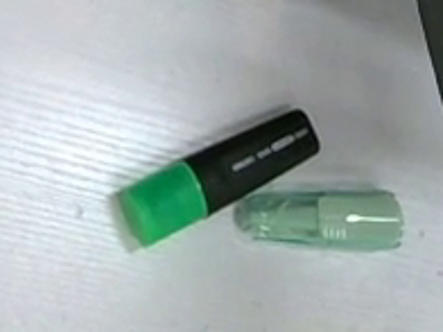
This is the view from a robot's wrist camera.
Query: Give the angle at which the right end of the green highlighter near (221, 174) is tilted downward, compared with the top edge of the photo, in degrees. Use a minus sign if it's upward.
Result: -27
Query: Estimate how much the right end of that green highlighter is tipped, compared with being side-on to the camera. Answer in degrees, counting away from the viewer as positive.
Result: 30
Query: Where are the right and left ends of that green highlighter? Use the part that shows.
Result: (313, 128) and (126, 222)
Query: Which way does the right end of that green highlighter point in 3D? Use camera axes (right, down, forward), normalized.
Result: x=0.79, y=-0.37, z=0.49
